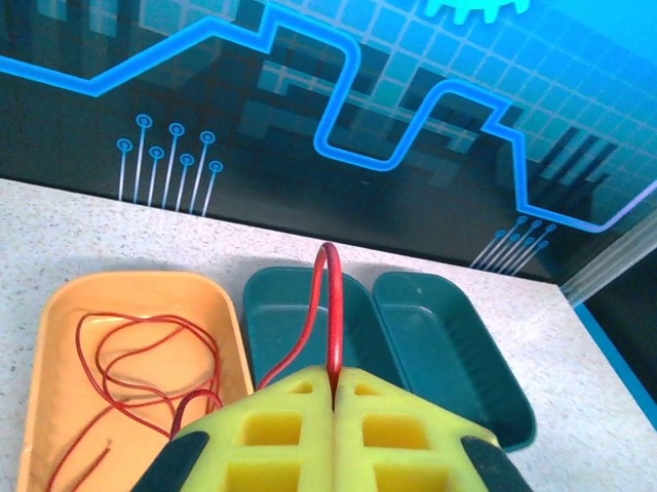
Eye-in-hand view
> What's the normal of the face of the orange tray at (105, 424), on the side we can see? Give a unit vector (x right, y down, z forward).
[0.40, -0.66, -0.63]
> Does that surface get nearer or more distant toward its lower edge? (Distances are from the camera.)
nearer
